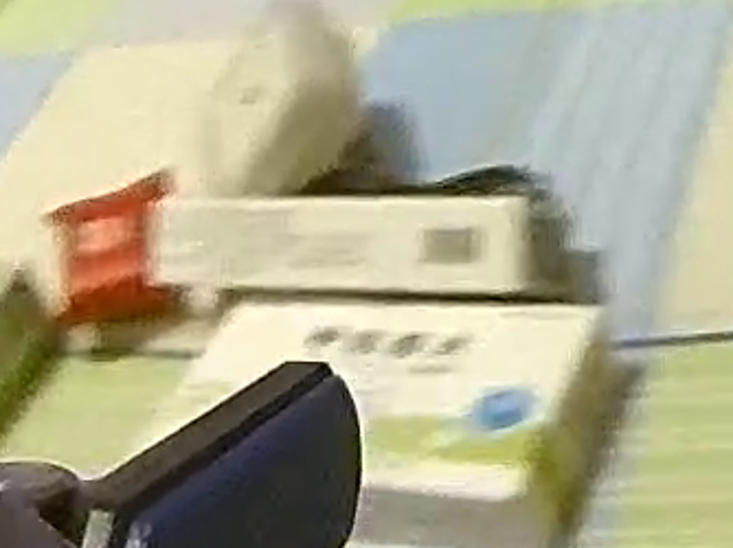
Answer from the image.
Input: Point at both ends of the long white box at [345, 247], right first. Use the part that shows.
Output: [543, 248] and [148, 243]
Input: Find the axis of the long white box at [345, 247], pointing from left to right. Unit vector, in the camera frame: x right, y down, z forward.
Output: (0.88, 0.01, -0.47)
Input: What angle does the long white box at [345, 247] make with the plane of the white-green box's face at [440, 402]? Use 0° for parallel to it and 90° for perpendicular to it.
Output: 1°
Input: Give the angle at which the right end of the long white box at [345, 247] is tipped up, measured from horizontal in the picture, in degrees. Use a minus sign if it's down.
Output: -1
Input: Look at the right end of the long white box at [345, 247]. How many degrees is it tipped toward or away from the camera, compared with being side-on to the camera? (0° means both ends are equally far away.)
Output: 29° toward
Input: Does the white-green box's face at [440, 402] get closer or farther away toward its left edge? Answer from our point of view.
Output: Farther away
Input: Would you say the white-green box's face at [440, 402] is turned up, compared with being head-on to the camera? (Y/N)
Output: Y
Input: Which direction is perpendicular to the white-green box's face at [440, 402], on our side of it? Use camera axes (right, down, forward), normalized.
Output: (-0.34, -0.73, -0.60)
